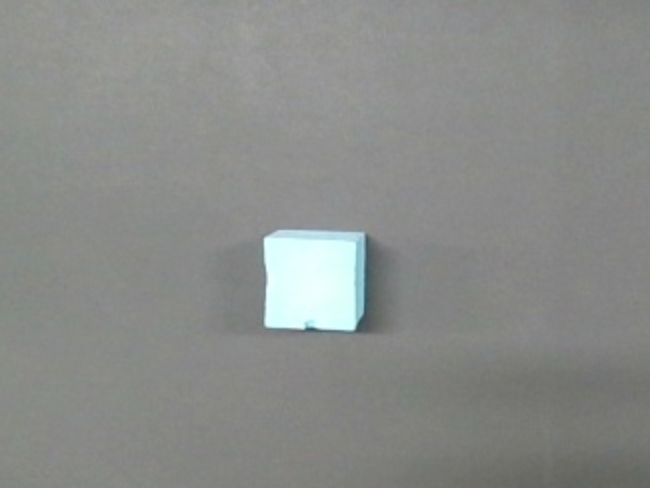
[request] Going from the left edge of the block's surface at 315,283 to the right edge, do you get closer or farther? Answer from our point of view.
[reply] closer
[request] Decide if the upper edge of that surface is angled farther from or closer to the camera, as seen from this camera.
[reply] closer to the camera
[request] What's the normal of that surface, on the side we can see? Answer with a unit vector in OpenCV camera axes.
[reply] (-0.16, 0.11, -0.98)
